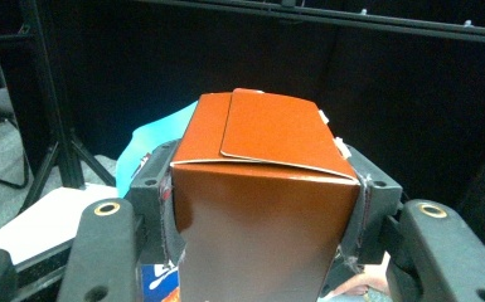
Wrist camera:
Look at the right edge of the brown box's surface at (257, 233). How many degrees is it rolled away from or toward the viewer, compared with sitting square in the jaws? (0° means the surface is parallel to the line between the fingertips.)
toward by 3 deg

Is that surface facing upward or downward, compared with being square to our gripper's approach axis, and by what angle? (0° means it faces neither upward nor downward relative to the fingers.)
down by 8 deg

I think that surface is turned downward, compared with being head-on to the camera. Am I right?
yes

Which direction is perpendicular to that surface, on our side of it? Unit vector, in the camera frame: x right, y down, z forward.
(0.00, 0.43, -0.90)

